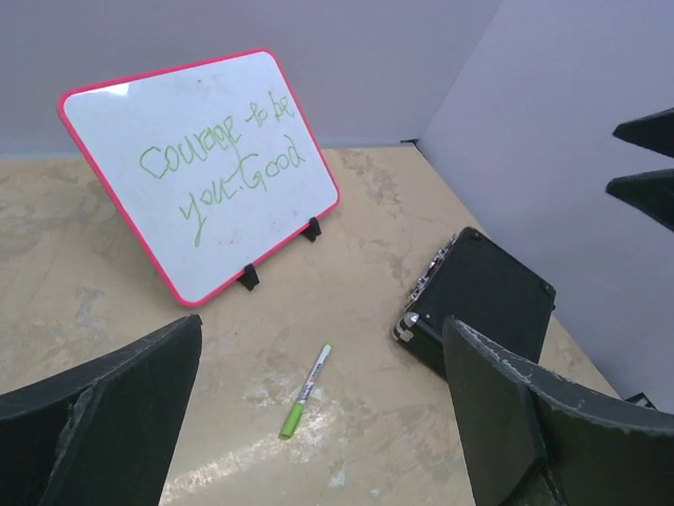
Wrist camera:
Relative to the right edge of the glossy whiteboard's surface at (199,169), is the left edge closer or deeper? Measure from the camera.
Closer

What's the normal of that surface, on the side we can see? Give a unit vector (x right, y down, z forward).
x=0.71, y=-0.14, z=-0.69

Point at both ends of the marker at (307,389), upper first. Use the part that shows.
(329,343) and (284,437)

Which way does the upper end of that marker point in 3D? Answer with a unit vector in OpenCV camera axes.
x=0.35, y=-0.59, z=0.73

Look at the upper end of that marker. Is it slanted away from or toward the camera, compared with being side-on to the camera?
Away

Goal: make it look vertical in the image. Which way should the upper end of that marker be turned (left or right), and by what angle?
Turn it 26 degrees left

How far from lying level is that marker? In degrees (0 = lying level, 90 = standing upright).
2 degrees

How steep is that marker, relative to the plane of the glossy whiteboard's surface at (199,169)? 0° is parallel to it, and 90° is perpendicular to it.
10 degrees

